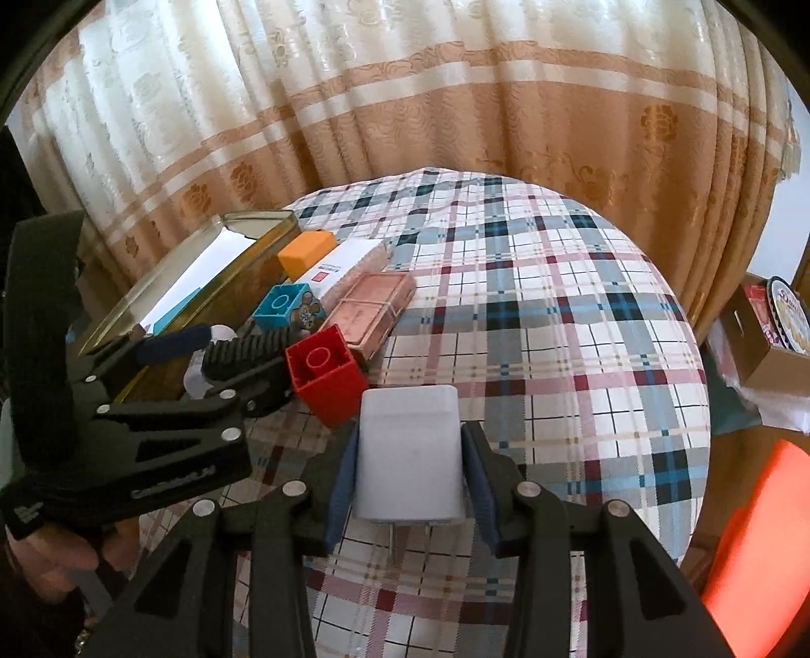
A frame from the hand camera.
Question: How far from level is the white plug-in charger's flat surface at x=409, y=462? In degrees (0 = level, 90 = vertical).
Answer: 11 degrees

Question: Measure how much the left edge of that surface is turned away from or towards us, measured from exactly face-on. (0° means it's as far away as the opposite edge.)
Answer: Away by 7 degrees

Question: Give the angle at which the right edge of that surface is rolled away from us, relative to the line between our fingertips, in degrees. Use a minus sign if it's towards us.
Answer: -8

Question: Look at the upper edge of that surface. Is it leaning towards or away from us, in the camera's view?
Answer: Away

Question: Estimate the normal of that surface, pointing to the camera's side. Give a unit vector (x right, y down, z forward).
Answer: [-0.14, -0.62, -0.77]

